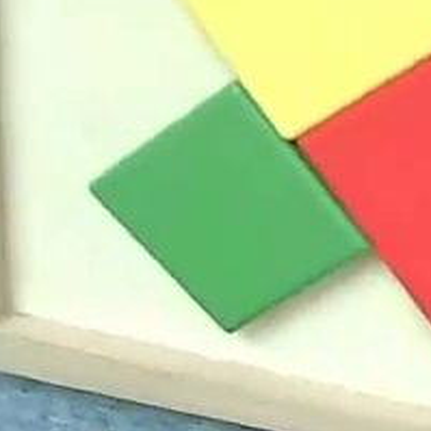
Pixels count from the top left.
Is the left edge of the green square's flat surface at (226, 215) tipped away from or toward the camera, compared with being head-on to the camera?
Away from the camera
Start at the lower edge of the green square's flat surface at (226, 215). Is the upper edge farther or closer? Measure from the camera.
Closer
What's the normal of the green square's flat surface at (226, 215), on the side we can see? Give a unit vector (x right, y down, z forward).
x=-0.36, y=0.39, z=-0.85
